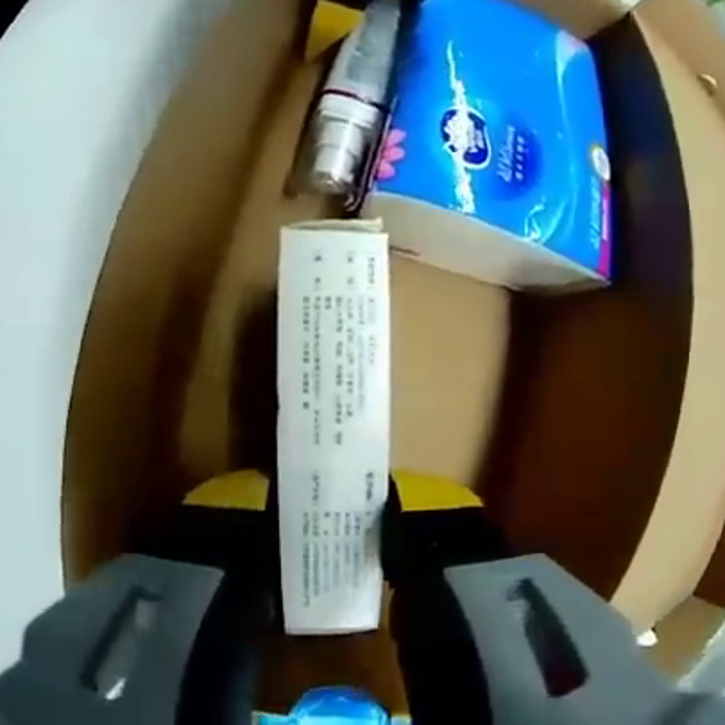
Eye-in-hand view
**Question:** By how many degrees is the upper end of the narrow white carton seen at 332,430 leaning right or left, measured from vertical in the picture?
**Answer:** Right by 1 degree

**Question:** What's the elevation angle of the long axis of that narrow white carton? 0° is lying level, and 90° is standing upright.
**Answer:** 1 degree

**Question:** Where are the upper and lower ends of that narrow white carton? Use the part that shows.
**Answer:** 333,220 and 327,634

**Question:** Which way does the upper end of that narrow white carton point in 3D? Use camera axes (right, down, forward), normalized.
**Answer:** x=0.00, y=-1.00, z=-0.03

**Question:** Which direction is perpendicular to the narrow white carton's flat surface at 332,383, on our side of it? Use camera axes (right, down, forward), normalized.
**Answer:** x=0.14, y=0.04, z=-0.99

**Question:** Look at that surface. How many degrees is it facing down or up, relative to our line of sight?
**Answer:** Down by 6 degrees

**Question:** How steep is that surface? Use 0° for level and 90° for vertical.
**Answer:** 2 degrees

